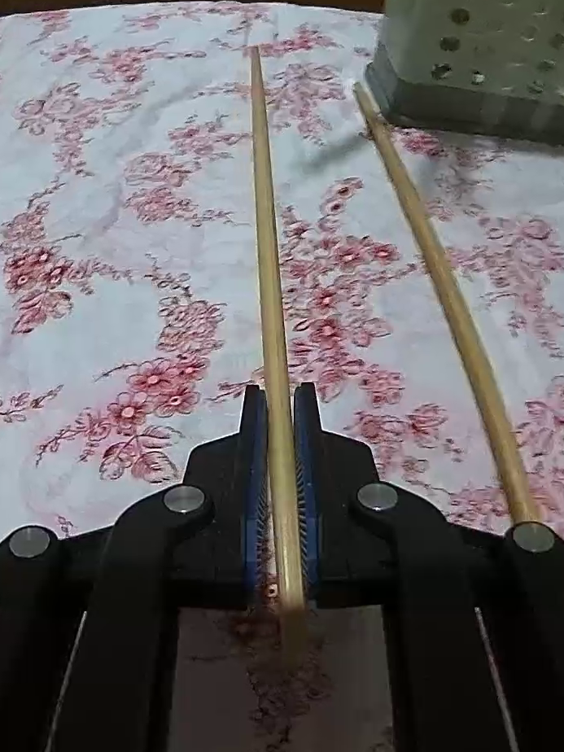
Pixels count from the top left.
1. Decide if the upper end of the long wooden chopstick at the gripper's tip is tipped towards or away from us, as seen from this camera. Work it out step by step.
Ends: upper (254,46); lower (298,659)
Axis, lower to upper (right, down, forward): x=-0.07, y=-0.86, z=0.51
Result: away
